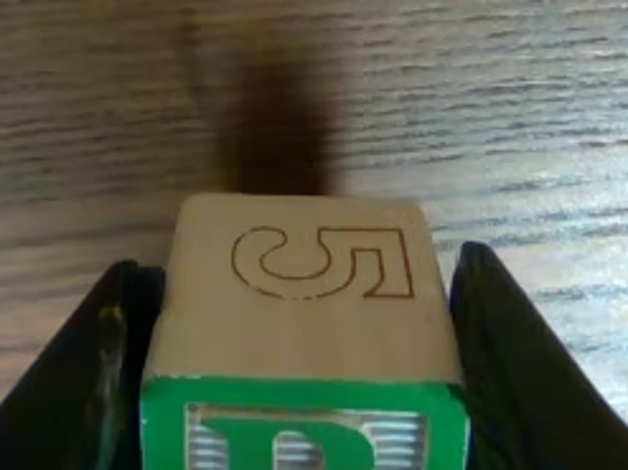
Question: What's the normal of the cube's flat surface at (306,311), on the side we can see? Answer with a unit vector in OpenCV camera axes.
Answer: [0.01, -0.76, -0.65]

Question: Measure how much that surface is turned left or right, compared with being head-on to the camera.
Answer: 1 degree right

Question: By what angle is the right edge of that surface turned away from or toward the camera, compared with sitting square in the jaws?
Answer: 1 degree toward

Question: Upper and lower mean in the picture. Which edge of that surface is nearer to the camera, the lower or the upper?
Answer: Lower

